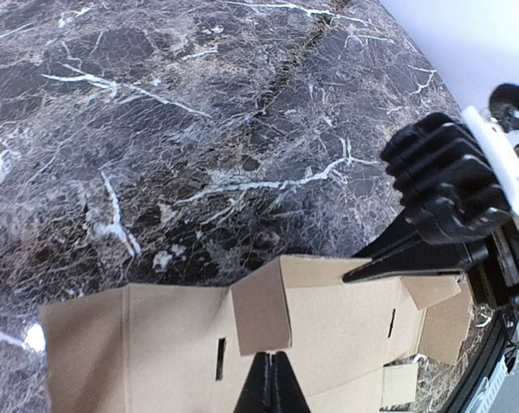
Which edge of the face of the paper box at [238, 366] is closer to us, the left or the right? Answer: left
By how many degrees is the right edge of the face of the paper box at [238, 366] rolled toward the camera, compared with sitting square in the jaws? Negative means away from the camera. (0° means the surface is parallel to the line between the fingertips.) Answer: -33
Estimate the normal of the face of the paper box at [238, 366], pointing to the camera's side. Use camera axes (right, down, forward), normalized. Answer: (0.50, -0.05, -0.86)
